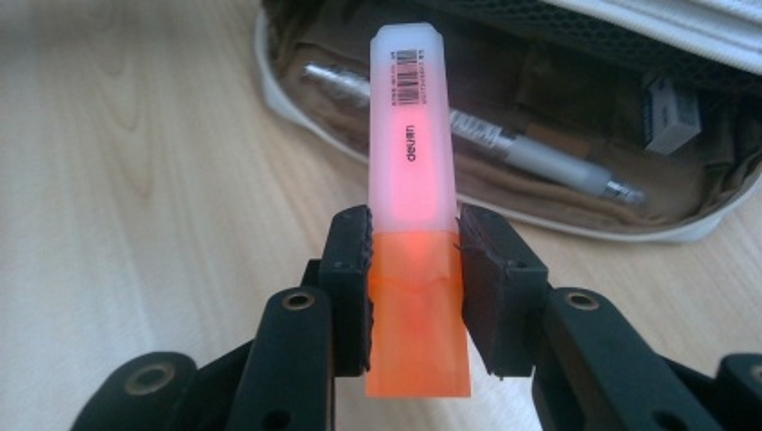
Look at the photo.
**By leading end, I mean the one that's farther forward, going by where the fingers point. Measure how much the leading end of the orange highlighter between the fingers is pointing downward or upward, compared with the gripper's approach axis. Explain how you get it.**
Ends: upper (x=406, y=24); lower (x=420, y=396)
Axis, lower to upper (right, down, forward): (0.00, -0.89, 0.45)
Fingers: (-0.01, -0.31, 0.95)
Result: Up by 45 degrees.

